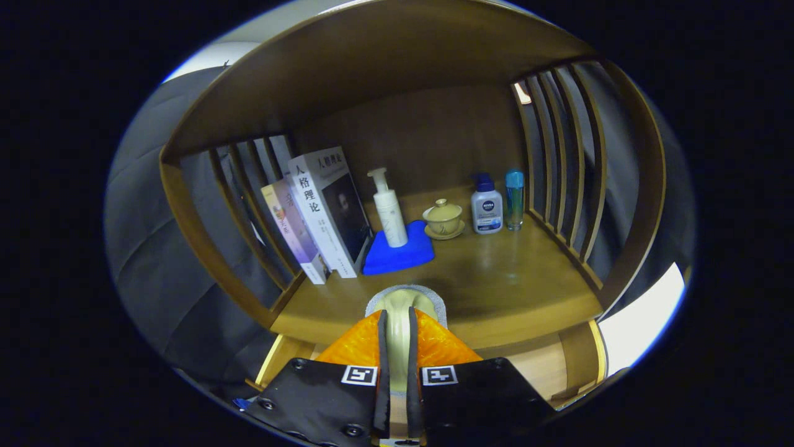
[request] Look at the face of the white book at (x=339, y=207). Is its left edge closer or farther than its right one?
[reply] closer
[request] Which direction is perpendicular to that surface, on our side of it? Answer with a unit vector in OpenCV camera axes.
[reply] [0.96, -0.18, -0.22]
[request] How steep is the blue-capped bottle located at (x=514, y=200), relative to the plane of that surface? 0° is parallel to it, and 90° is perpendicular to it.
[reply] 0°
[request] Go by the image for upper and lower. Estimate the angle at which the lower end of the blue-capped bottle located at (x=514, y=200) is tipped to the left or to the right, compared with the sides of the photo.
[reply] 1° left
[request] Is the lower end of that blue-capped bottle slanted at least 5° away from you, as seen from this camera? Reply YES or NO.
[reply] YES
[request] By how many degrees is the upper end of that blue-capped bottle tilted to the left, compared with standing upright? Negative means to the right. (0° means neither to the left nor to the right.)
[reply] -1
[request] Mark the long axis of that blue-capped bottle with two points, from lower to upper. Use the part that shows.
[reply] (x=513, y=230) and (x=514, y=169)
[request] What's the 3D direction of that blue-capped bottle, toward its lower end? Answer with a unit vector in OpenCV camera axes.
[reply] [0.27, 0.82, 0.51]
